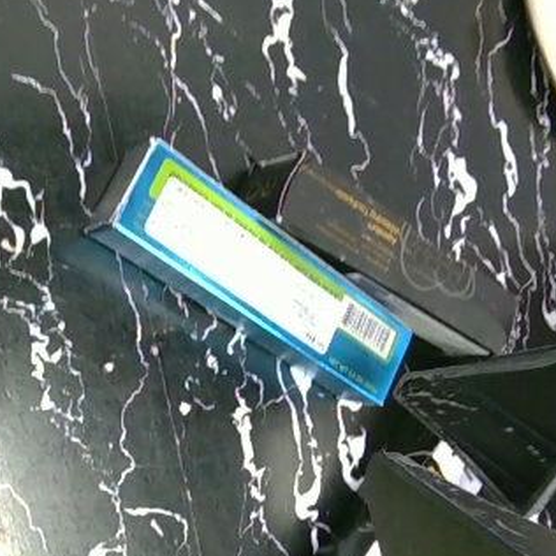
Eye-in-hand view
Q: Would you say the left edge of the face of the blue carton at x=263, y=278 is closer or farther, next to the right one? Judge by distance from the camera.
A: Closer.
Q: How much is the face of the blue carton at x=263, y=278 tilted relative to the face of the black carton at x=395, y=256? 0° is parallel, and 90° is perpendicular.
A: 0°.
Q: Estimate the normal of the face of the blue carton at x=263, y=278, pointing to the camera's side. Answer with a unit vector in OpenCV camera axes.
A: [0.59, -0.08, -0.81]
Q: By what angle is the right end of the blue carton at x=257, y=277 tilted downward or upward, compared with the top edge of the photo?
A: Down by 36°.
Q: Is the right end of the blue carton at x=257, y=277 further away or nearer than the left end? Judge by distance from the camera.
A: Further away.
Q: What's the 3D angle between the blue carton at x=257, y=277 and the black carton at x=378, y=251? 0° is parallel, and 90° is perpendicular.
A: 4°.
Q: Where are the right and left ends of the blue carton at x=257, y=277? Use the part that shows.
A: x=399, y=382 and x=114, y=173
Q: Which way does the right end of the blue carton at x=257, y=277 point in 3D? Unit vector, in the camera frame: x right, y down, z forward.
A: [0.71, 0.53, 0.46]
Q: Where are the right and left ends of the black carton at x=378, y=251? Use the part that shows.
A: x=504, y=346 and x=257, y=160
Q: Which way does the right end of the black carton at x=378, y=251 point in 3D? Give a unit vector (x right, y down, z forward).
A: [0.72, 0.47, 0.51]
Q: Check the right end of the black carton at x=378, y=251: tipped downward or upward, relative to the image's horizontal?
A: Down.
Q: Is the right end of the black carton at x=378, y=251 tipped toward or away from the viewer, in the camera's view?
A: Away.
